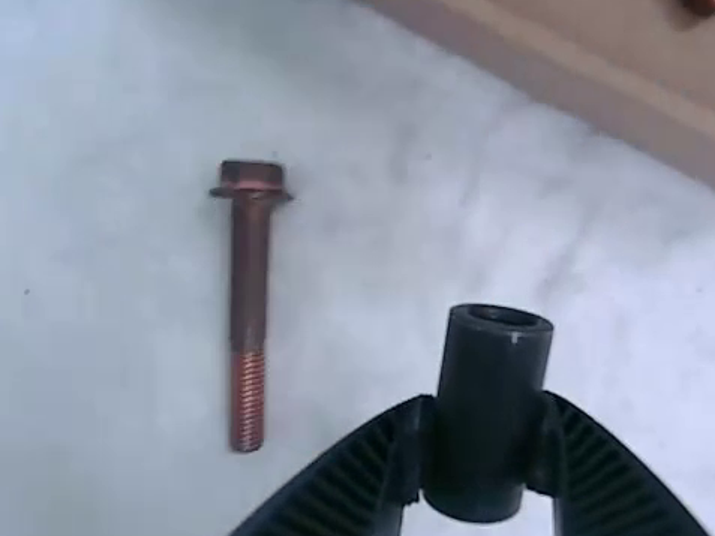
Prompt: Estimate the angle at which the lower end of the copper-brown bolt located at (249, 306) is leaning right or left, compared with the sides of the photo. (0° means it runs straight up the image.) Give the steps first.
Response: Ends: lower (244, 452); upper (254, 160)
Result: Left by 2 degrees.

